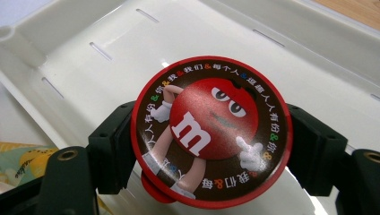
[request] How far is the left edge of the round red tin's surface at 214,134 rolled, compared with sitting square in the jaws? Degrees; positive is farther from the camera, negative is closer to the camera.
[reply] 1
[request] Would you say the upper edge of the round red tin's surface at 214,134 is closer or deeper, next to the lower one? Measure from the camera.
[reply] deeper
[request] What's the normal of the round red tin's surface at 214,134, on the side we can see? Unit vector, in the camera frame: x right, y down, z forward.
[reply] (0.00, -0.39, -0.92)
